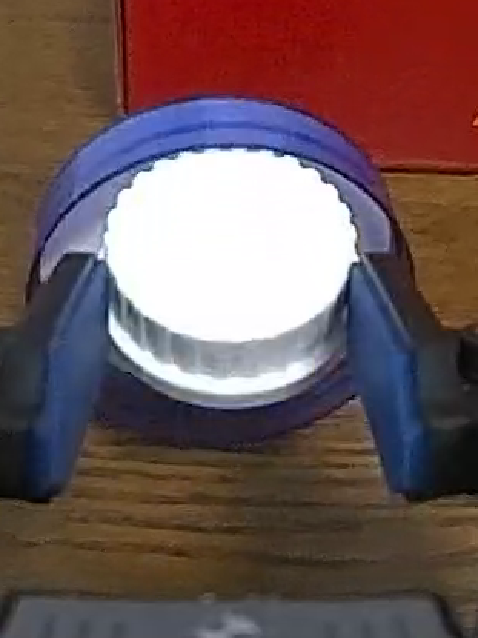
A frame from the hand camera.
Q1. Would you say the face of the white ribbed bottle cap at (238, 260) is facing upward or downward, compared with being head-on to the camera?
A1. Upward.

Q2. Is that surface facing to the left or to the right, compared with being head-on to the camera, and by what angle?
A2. 0°.

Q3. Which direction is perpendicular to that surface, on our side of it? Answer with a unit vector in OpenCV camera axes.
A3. x=0.00, y=-0.48, z=-0.88

